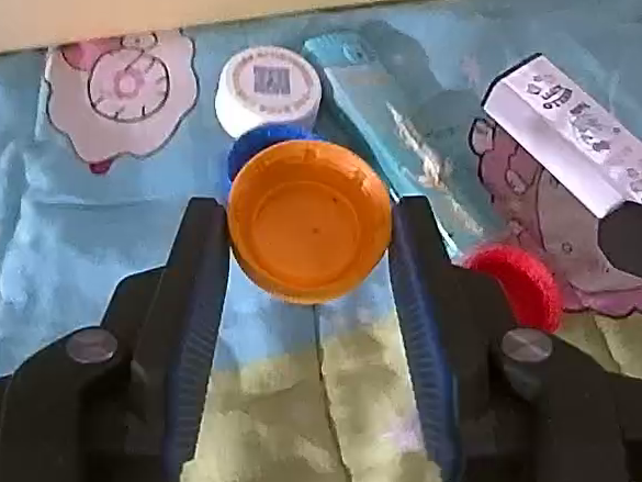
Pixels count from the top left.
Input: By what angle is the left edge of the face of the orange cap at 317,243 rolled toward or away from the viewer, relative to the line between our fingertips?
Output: 1° toward the viewer.
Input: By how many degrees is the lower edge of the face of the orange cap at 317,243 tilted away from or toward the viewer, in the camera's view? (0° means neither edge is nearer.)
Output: 10° toward the viewer.
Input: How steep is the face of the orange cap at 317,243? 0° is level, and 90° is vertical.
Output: 19°.
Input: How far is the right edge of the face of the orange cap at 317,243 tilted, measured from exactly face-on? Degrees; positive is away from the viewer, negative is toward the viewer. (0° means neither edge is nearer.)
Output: 3
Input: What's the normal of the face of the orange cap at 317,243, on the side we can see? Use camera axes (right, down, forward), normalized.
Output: [0.05, -0.18, -0.98]
